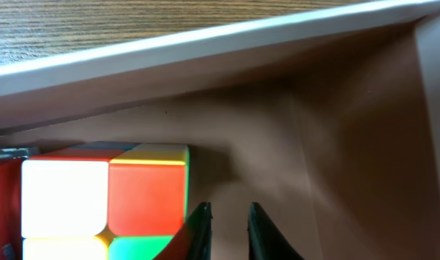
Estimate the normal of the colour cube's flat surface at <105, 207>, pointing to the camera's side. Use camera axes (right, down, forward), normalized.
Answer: [0.05, 0.05, -1.00]
